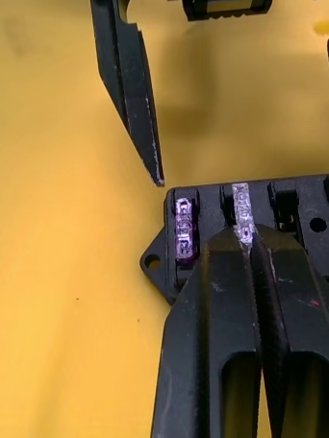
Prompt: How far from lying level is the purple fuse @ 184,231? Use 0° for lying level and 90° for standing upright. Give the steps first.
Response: Ends: lower 185,264; upper 183,198
Axis, upper to lower (right, down, forward): (0.01, 0.88, -0.48)
Up: (-0.10, -0.42, -0.90)
Result: 4 degrees

